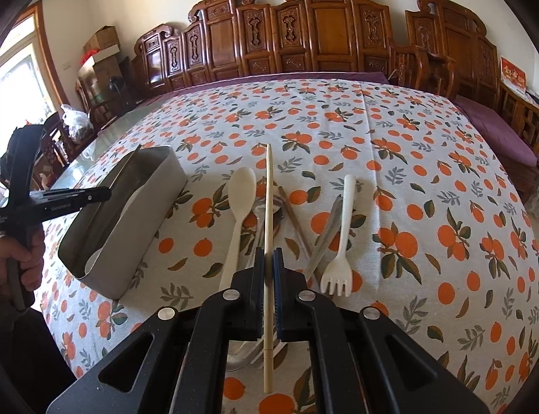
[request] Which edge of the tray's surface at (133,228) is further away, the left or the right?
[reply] Right.
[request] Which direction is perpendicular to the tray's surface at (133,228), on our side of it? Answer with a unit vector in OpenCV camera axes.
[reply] [0.96, 0.09, -0.26]
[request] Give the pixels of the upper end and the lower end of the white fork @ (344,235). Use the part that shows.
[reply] (350,174) and (333,295)
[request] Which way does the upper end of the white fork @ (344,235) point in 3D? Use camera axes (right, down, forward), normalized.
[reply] [0.31, -0.78, 0.55]
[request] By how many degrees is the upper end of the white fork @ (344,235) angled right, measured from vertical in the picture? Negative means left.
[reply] 8
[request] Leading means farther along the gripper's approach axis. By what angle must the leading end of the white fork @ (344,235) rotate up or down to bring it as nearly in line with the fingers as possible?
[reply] Turn it 39° down.
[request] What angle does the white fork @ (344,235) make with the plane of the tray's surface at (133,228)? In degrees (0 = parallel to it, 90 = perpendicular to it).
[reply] 5°.
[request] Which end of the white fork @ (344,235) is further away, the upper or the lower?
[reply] Upper.
